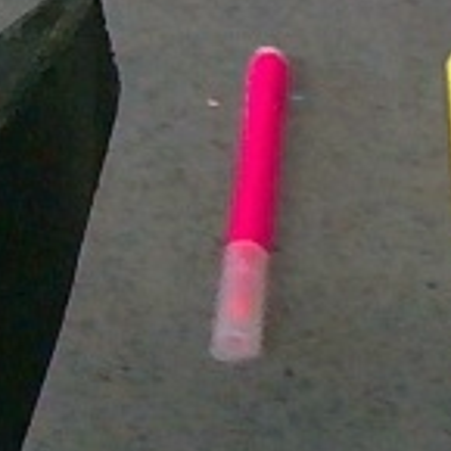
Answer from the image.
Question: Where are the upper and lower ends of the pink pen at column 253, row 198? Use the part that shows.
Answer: column 272, row 48 and column 232, row 359

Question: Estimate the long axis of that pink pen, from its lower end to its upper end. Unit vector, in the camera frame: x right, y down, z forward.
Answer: x=0.09, y=-0.75, z=0.66

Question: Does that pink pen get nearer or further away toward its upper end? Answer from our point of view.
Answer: further away

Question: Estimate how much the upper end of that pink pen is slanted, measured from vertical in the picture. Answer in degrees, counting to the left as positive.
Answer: -7

